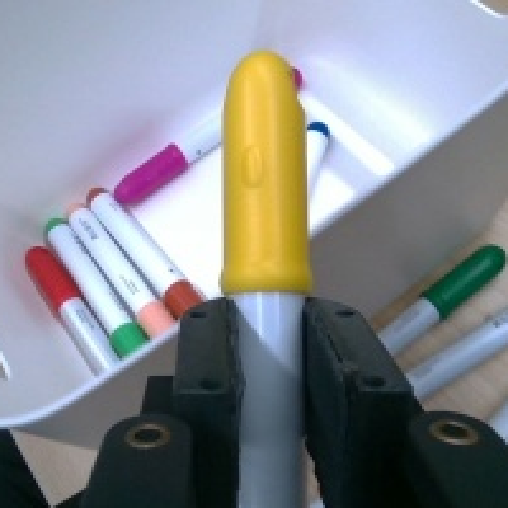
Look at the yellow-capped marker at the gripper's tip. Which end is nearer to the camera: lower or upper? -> lower
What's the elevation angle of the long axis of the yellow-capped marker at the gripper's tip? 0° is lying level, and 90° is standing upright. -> 12 degrees
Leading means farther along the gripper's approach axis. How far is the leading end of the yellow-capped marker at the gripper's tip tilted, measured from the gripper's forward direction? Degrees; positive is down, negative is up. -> -64
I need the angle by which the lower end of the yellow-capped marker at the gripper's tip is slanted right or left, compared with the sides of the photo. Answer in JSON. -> {"direction": "right", "degrees": 1}
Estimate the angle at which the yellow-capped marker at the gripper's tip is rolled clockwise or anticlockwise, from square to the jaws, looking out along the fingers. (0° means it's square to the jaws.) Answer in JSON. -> {"direction": "none", "degrees": 0}
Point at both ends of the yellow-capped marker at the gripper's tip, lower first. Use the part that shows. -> (268, 293) and (264, 51)
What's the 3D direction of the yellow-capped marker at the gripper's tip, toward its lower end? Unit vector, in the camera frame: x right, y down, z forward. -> [0.01, 0.97, -0.24]
